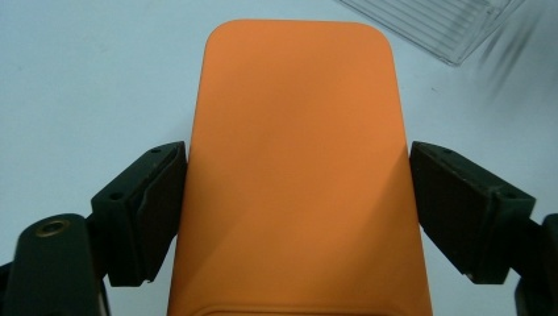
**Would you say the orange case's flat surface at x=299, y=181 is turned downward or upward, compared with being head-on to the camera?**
Upward

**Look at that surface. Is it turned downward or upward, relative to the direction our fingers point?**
Upward

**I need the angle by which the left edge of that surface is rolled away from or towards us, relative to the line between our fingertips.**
Towards us by 2 degrees

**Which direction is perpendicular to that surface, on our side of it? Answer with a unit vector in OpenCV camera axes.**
[0.04, -0.36, -0.93]

